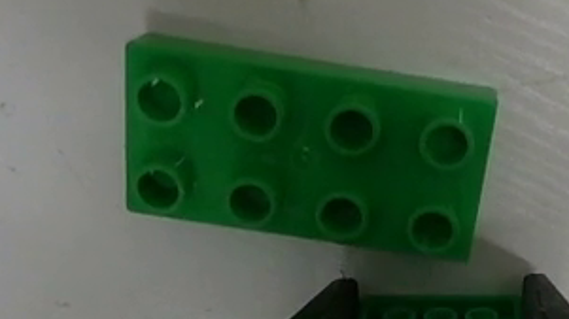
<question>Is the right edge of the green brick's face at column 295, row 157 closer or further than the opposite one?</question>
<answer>closer</answer>
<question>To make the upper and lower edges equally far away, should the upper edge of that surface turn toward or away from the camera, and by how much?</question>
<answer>turn it 18 deg away from the camera</answer>
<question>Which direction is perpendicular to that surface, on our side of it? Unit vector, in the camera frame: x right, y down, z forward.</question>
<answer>(-0.23, 0.30, -0.93)</answer>
